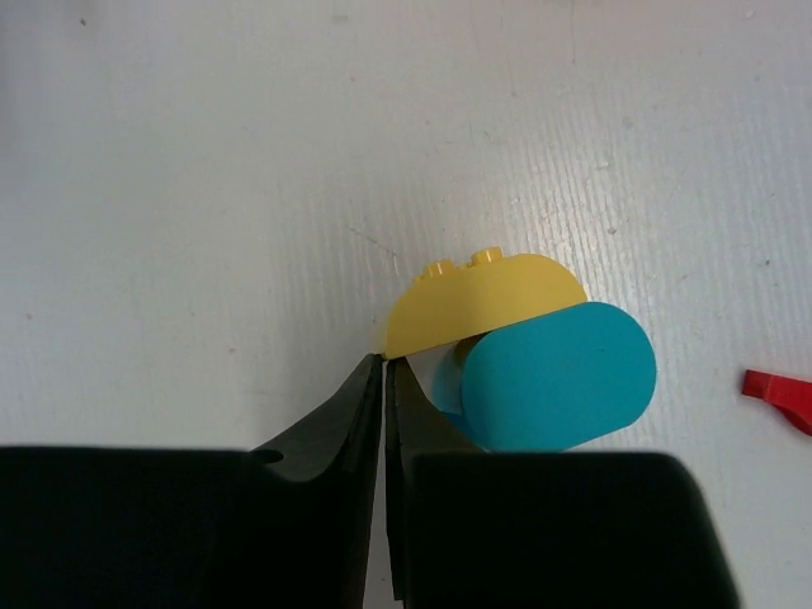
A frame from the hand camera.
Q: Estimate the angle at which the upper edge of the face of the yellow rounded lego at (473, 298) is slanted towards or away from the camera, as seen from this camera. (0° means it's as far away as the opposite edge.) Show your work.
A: Normal (right, down, forward): x=0.13, y=-0.18, z=-0.97
Result: 12° away
